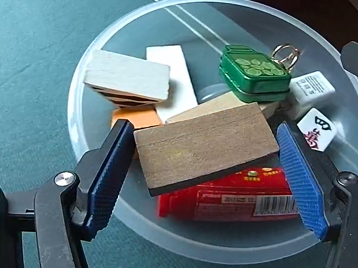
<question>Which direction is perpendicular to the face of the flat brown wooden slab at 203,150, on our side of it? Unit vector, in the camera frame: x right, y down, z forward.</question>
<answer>(-0.03, -0.41, -0.91)</answer>
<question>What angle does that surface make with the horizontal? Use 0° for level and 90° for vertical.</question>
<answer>7 degrees</answer>
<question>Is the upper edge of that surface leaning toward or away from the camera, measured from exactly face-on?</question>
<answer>Away from the camera</answer>
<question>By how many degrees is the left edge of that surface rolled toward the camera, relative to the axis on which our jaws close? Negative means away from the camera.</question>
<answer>2</answer>
